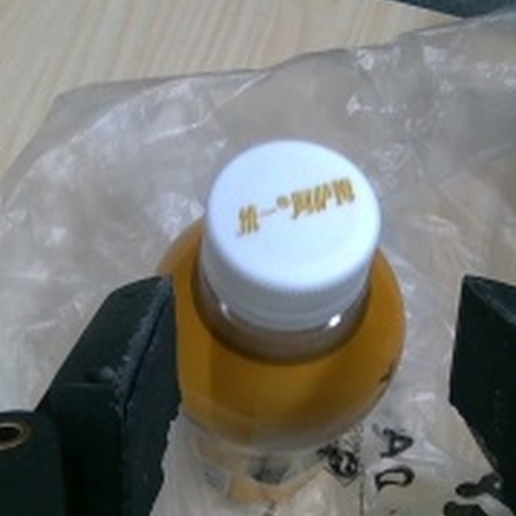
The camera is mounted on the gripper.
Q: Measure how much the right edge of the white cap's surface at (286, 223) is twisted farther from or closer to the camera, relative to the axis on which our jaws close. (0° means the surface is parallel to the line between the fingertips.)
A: 3 deg farther from the camera
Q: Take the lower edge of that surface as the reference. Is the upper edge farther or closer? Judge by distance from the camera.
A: farther
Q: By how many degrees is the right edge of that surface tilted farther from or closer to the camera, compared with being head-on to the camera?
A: 6 deg farther from the camera
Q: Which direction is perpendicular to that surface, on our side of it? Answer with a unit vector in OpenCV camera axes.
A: (0.05, -0.43, -0.90)
